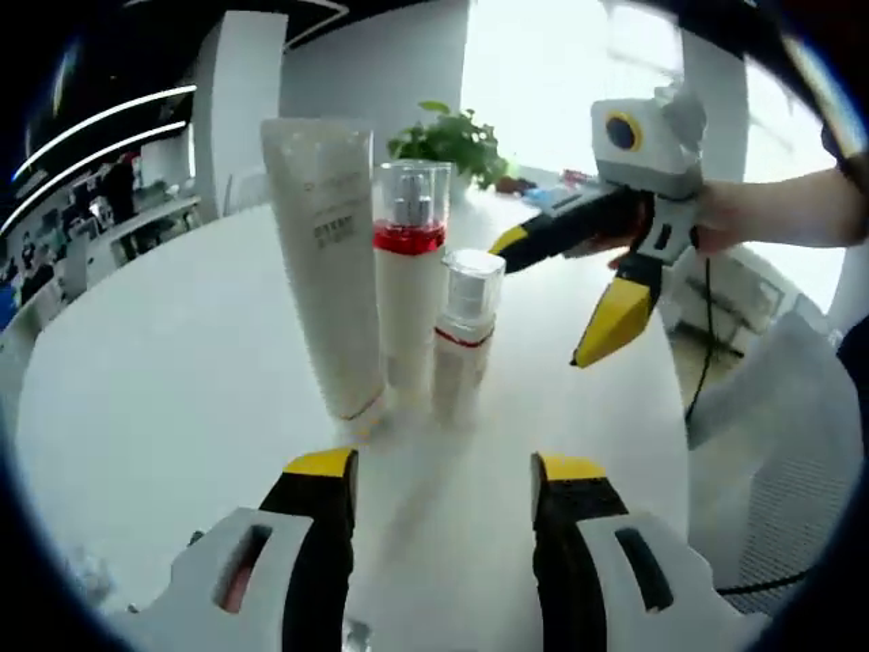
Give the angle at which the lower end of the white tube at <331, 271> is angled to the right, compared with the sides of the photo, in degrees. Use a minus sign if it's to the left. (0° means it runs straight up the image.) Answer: 8
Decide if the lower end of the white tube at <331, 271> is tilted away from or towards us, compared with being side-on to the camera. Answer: Away from us.
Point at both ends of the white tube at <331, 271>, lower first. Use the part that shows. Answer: <365, 432> and <320, 110>
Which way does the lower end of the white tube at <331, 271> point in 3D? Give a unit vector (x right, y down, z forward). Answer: (-0.02, 0.83, 0.55)
